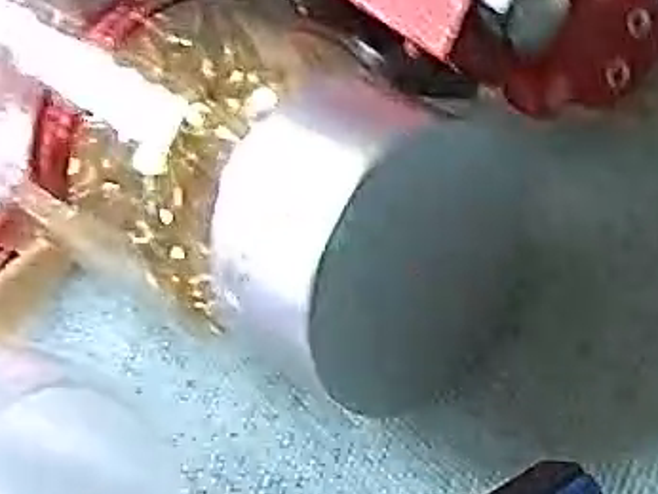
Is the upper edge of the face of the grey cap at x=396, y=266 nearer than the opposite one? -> yes
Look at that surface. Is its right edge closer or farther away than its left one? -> farther away
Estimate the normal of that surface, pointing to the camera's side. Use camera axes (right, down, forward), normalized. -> (0.64, 0.34, -0.69)
